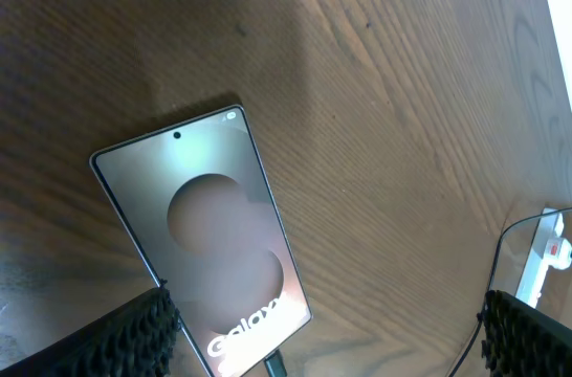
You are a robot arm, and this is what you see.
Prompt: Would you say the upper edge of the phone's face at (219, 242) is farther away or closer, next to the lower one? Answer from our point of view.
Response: closer

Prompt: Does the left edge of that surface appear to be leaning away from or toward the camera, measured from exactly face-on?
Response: toward the camera

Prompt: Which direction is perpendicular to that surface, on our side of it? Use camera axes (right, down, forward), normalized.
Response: [0.56, 0.17, -0.81]

